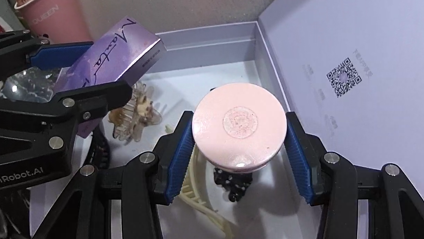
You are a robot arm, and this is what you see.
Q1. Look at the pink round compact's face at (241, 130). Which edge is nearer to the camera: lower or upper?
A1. The lower edge

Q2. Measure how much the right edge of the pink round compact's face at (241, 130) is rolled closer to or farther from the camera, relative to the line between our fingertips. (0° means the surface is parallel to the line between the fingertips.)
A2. Closer to the camera by 2°

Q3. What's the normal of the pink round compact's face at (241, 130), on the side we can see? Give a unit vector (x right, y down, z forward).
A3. (-0.15, -0.35, -0.92)

